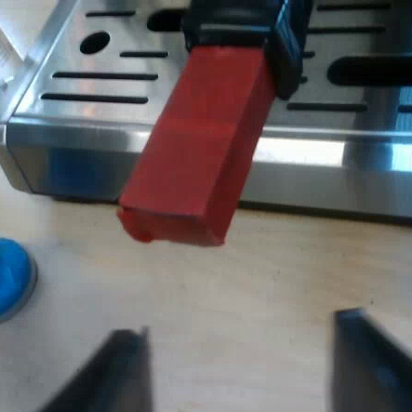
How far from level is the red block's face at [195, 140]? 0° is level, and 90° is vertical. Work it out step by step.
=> Normal (right, down, forward): [-0.29, -0.50, -0.82]
Up: [-0.31, -0.53, -0.79]
Result: 3°
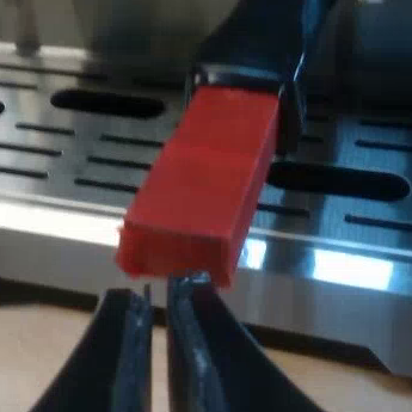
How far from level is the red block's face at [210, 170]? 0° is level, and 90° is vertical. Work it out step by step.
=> Normal (right, down, forward): [-0.01, -0.72, -0.70]
Up: [-0.03, -0.73, -0.68]
Result: 2°
